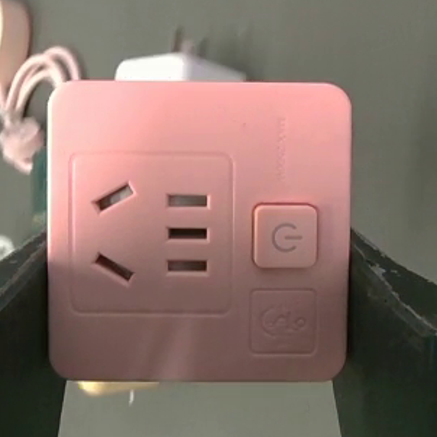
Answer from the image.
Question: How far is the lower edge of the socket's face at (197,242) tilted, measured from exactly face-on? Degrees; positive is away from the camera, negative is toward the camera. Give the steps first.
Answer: Normal (right, down, forward): (0.01, 0.10, -0.99)
Result: 8

